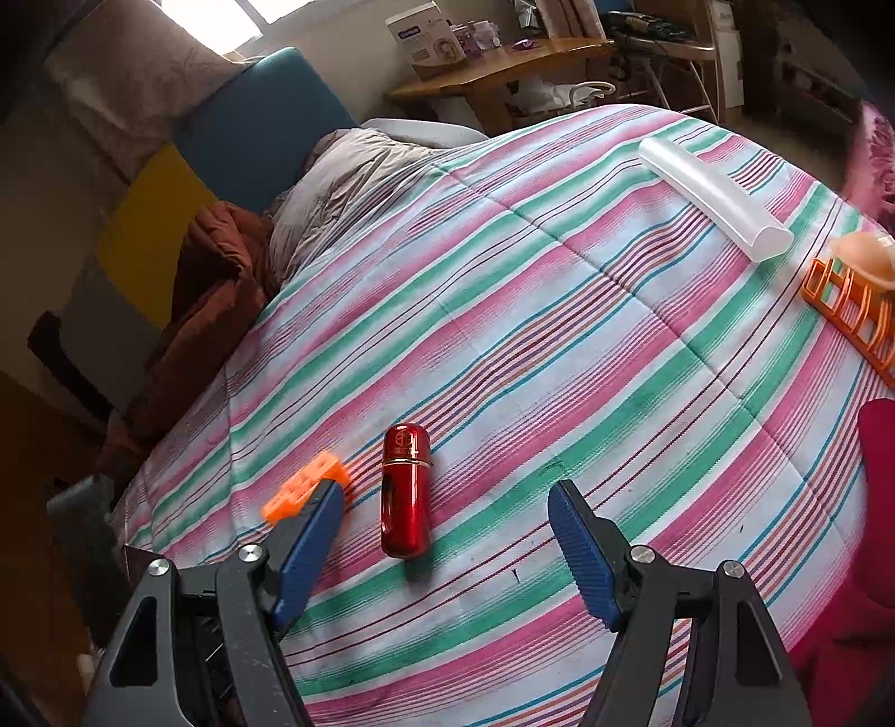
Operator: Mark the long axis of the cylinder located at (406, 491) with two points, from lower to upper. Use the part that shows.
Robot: (406, 560) and (406, 422)
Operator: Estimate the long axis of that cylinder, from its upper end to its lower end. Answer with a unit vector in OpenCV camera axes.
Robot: x=0.03, y=0.84, z=-0.54
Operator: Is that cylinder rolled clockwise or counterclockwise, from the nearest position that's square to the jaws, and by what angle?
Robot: counterclockwise by 2°
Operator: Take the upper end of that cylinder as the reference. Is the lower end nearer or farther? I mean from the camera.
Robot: nearer
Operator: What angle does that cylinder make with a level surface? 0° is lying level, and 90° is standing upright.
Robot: 1°
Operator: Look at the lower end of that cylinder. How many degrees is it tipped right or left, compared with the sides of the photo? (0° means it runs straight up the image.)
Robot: 0°
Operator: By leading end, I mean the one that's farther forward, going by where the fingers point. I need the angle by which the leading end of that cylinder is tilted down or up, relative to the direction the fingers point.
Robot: up by 47°
